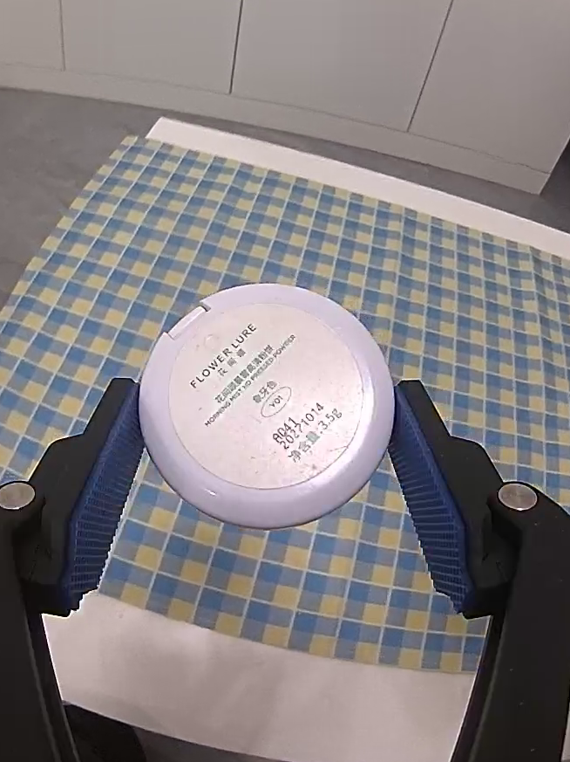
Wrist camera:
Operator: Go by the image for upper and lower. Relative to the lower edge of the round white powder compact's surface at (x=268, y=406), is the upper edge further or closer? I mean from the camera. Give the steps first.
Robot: Normal (right, down, forward): [0.01, -0.26, -0.96]
Result: Further.
